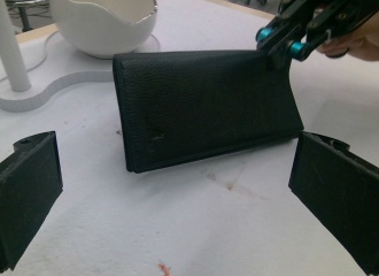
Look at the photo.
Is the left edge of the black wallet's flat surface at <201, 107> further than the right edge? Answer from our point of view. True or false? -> false
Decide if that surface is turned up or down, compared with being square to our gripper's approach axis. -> up
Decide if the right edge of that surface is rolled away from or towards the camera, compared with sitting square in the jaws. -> away from the camera
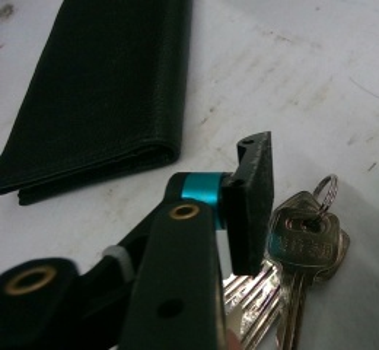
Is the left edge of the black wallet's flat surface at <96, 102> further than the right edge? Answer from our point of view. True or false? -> true
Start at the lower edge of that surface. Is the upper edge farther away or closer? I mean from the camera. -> farther away
